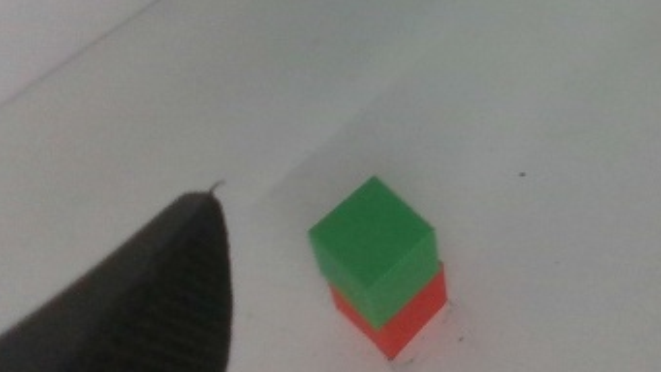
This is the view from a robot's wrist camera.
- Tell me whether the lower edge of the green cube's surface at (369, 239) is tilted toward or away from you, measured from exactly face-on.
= toward
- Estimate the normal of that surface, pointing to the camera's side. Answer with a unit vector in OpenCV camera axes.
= x=-0.16, y=-0.54, z=-0.82
